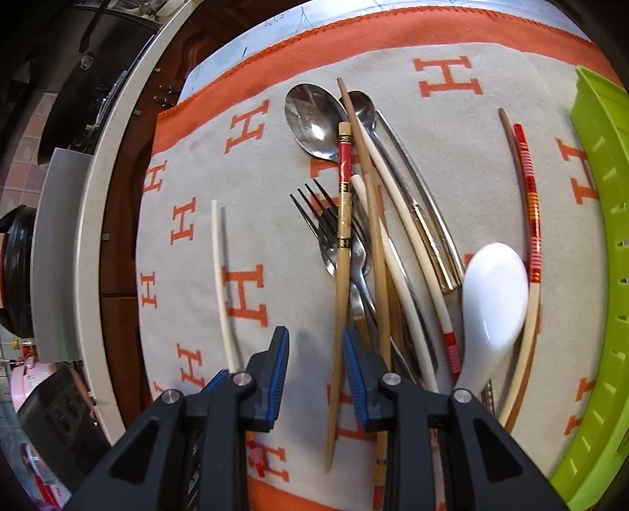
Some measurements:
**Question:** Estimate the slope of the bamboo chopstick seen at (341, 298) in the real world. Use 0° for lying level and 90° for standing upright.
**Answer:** 5°.

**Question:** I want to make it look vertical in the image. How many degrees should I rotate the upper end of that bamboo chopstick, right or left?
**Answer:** Turn it left by 3°.

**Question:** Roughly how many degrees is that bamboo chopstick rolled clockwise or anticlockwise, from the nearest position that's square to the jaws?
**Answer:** Clockwise by 2°.

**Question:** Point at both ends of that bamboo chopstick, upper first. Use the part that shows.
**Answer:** (345, 122) and (327, 471)

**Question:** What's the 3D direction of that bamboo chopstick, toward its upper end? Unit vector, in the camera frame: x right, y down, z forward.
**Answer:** [0.03, -1.00, -0.01]

